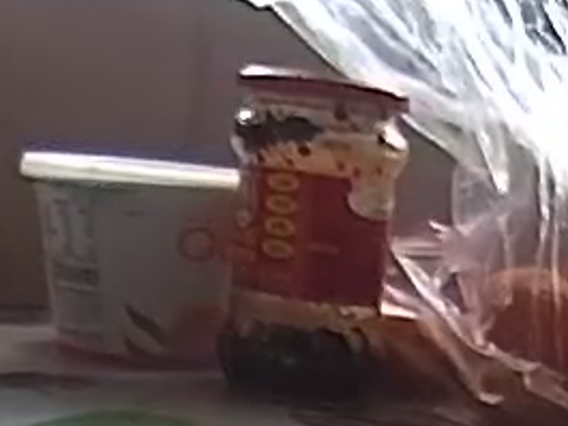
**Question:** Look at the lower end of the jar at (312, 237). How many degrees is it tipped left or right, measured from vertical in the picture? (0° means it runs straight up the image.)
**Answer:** Left by 5°

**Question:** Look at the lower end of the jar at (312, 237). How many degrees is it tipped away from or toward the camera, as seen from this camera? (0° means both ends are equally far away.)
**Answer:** Away by 5°

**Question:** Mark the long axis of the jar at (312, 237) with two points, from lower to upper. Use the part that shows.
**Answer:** (296, 401) and (325, 74)

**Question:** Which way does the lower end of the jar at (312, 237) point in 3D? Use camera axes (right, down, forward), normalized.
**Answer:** x=-0.11, y=0.99, z=0.07

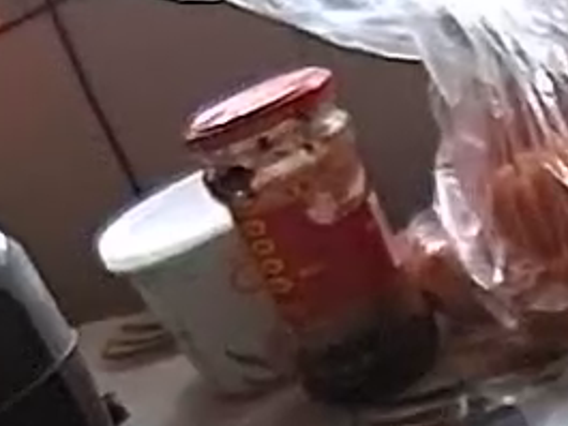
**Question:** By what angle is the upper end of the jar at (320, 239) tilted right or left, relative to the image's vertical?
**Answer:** Left by 24°

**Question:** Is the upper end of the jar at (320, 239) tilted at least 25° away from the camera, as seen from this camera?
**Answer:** No

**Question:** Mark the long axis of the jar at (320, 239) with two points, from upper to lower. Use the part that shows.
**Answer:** (250, 84) and (391, 394)

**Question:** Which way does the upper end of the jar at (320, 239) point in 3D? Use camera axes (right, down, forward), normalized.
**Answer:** x=-0.41, y=-0.88, z=-0.26

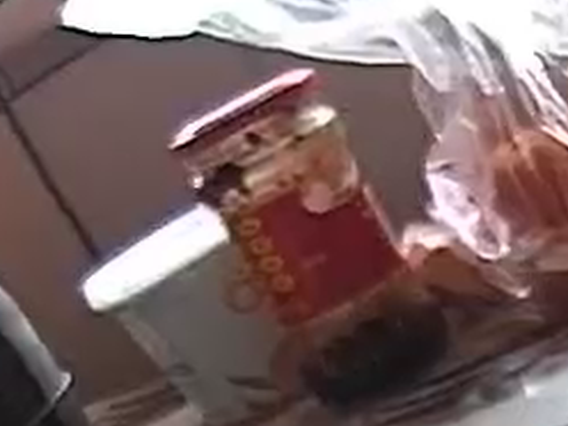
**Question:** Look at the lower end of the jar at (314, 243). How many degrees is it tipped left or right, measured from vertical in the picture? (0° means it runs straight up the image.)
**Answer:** Right by 26°

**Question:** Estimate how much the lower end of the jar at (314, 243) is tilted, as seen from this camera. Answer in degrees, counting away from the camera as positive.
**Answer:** 11

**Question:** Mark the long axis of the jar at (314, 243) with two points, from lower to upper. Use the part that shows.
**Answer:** (389, 393) and (240, 94)

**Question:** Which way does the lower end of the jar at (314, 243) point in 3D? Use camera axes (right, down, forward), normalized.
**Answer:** x=0.44, y=0.88, z=0.16

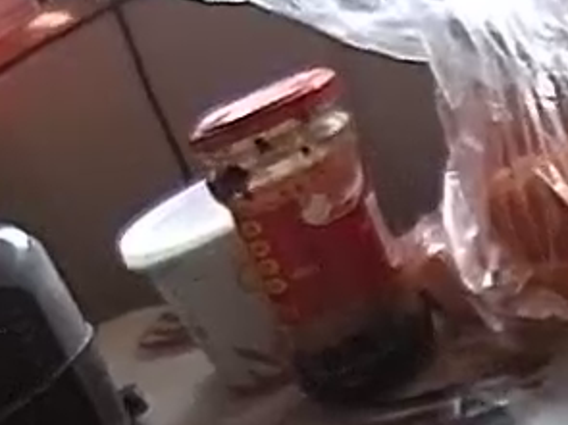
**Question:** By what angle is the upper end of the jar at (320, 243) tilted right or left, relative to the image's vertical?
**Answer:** Left by 22°

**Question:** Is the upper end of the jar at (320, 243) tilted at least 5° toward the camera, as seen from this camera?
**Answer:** Yes

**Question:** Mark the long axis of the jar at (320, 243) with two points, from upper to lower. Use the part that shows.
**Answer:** (258, 89) and (385, 397)

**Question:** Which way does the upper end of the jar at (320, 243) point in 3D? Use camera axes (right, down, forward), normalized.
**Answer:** x=-0.39, y=-0.89, z=-0.21

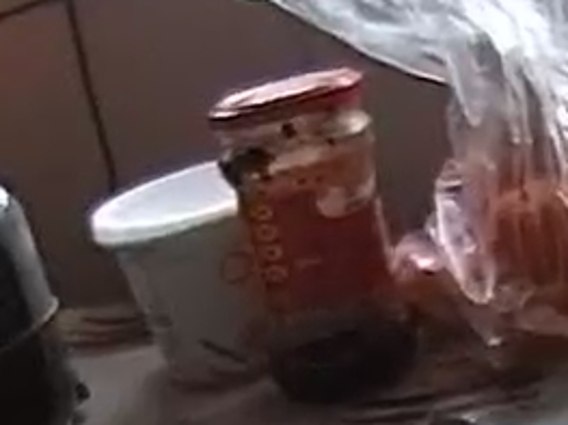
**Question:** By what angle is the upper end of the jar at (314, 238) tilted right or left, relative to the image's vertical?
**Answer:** Left by 12°

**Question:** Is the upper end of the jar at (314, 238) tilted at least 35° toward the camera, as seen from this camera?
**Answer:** No

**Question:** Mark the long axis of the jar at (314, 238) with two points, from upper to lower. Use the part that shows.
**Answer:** (281, 77) and (350, 399)

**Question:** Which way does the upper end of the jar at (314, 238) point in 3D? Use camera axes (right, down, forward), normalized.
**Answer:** x=-0.23, y=-0.95, z=-0.23

